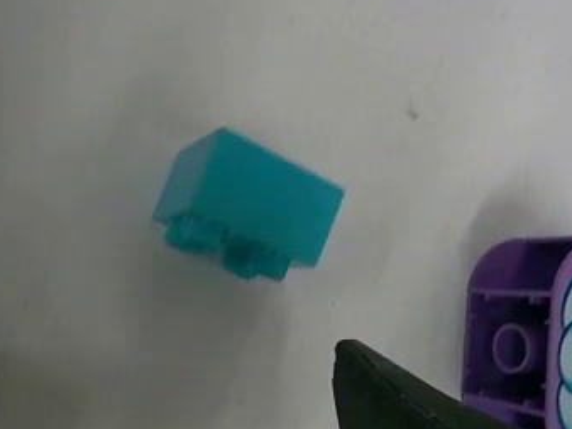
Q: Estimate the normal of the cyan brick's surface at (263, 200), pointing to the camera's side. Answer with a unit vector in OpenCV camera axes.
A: x=0.34, y=-0.06, z=-0.94
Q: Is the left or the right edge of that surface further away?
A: The right edge.
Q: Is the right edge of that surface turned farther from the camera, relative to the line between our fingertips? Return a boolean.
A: True
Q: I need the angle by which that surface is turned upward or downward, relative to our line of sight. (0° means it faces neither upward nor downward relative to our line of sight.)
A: Upward by 5 degrees.
